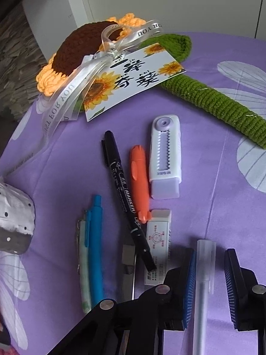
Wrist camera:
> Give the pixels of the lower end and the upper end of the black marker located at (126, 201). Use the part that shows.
(153, 270) and (106, 130)
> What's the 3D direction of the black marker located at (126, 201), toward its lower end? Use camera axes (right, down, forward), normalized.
x=0.29, y=0.75, z=-0.59
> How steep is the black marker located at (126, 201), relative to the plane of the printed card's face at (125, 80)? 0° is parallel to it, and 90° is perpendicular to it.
10°
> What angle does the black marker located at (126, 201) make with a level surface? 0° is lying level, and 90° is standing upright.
4°
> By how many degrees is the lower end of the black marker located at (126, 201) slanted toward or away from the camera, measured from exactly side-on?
36° toward the camera
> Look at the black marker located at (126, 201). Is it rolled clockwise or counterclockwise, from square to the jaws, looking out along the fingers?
counterclockwise
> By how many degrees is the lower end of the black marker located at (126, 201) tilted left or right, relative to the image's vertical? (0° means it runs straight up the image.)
19° right
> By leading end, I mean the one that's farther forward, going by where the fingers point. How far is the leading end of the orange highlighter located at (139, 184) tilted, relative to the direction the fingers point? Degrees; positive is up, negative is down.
60
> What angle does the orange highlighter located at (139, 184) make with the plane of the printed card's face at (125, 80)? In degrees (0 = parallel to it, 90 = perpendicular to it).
5°
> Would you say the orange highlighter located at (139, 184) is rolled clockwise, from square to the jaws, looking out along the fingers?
no
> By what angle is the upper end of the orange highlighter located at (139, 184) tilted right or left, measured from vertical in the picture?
5° left
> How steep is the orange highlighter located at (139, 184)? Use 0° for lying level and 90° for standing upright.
2°
